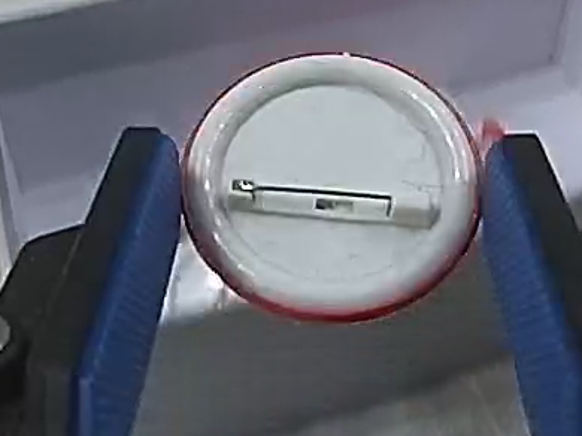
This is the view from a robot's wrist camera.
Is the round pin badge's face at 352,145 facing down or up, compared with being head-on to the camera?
up
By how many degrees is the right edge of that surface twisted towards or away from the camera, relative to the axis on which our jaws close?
towards the camera by 2°
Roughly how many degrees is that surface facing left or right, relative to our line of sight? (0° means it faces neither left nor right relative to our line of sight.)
0°
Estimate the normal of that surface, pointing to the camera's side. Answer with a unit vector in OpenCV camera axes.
x=-0.05, y=-0.40, z=-0.91
